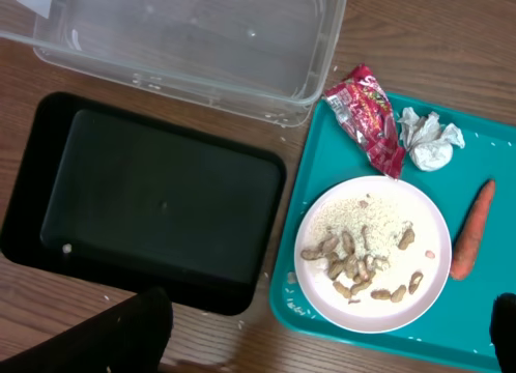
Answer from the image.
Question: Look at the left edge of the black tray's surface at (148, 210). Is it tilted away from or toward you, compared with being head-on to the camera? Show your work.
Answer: Normal (right, down, forward): [-0.15, 0.01, -0.99]
Result: Away from me

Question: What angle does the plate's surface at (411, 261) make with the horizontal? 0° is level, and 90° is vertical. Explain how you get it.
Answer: Normal (right, down, forward): [-0.14, 0.04, -0.99]
Up: [-0.14, 0.01, -0.99]
Result: 2 deg

